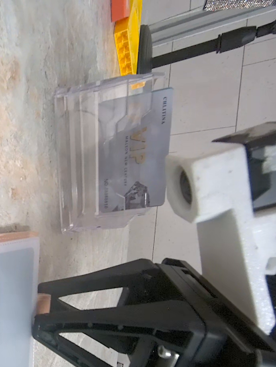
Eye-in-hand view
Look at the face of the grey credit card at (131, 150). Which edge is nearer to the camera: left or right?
Left.

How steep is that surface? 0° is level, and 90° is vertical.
61°.

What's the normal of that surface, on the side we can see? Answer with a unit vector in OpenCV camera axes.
[0.39, 0.15, -0.91]

